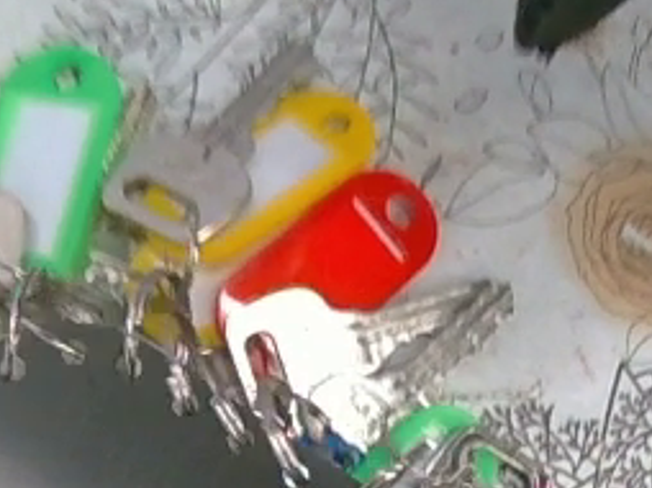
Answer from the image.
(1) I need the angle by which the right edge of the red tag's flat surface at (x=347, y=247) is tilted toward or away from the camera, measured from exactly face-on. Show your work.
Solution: Normal (right, down, forward): [0.22, -0.35, -0.91]
Result: away by 15°
